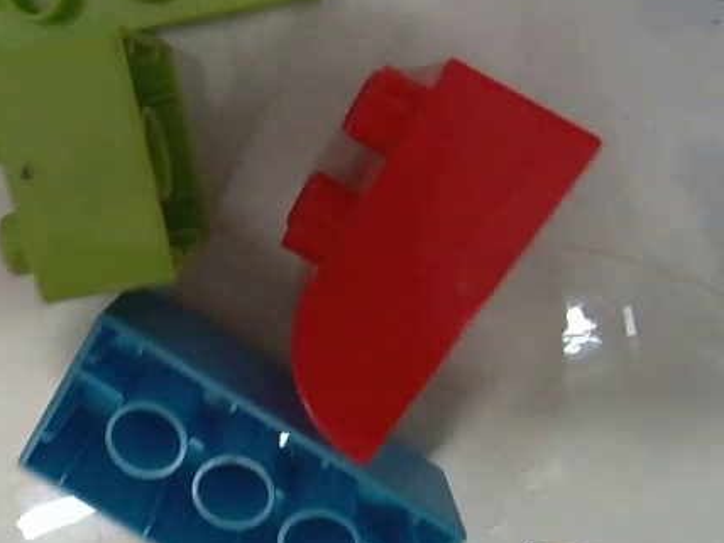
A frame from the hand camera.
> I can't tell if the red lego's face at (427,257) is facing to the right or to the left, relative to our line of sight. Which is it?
Right.
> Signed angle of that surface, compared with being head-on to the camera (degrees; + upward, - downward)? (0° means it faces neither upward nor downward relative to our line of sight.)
-11
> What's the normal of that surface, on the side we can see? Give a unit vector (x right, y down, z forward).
[0.08, 0.20, -0.98]
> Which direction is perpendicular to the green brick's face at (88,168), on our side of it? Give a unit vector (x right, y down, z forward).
[0.08, 0.22, -0.97]
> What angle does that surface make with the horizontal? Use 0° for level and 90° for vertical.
1 degree.
